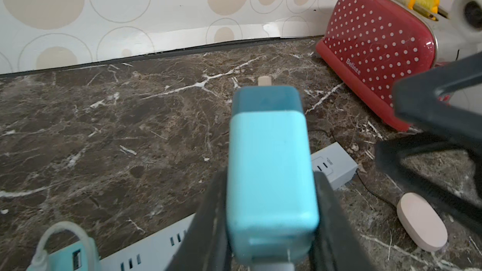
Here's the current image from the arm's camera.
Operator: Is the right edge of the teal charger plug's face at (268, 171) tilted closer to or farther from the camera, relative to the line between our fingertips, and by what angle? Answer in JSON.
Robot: {"direction": "none", "degrees": 0}
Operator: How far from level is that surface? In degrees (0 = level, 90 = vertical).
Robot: 19 degrees
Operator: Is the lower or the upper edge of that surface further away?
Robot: The upper edge
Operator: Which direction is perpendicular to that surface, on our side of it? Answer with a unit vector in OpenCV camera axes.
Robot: (-0.09, -0.48, -0.87)
